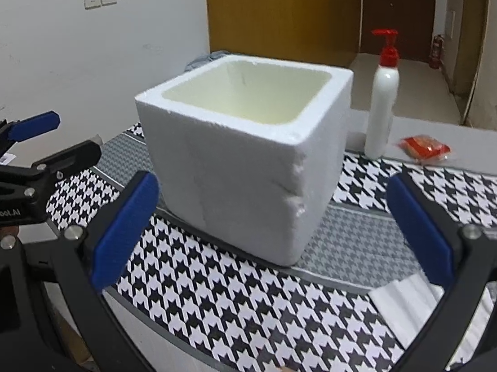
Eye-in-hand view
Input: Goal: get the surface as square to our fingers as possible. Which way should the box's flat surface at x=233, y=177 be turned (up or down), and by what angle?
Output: Turn it up by 9 degrees.
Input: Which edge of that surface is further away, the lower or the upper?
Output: Lower.
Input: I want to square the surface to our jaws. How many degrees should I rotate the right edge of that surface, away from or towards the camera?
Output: Turn it away from the camera by 26 degrees.
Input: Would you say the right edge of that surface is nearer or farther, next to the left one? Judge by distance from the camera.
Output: Nearer.
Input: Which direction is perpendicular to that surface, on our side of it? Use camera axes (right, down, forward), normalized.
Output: [-0.50, 0.60, -0.63]
